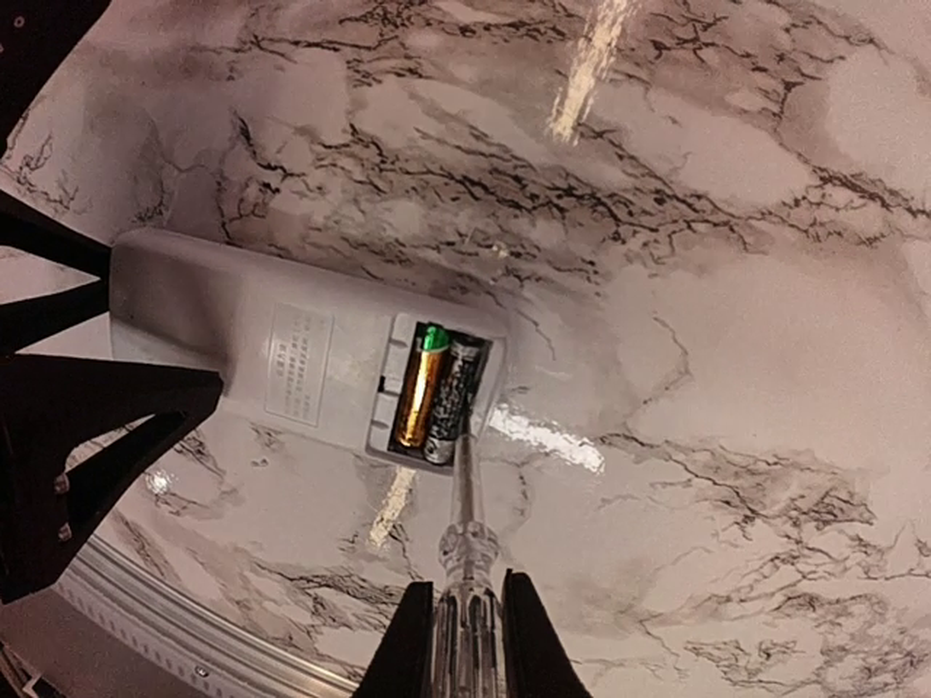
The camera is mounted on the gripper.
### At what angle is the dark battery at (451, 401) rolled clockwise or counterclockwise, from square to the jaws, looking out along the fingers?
clockwise by 15 degrees

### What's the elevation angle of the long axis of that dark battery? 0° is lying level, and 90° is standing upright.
0 degrees

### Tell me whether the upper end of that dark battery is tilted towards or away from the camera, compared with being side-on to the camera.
towards the camera

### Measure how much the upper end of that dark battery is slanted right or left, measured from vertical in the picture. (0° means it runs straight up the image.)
right by 17 degrees

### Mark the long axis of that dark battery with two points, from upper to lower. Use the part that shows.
(470, 339) and (433, 463)

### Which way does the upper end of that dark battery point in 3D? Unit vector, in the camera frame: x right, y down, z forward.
(0.27, -0.89, -0.36)

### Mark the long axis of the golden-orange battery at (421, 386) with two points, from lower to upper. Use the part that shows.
(406, 447) and (437, 325)

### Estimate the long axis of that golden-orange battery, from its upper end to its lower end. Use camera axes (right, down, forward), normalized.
(-0.26, 0.89, 0.38)

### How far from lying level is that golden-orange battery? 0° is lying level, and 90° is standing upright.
1 degree

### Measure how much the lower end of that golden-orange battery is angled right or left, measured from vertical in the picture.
left by 14 degrees

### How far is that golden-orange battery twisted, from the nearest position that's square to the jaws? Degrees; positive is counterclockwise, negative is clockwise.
-15

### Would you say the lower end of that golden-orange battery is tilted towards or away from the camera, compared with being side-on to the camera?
away from the camera

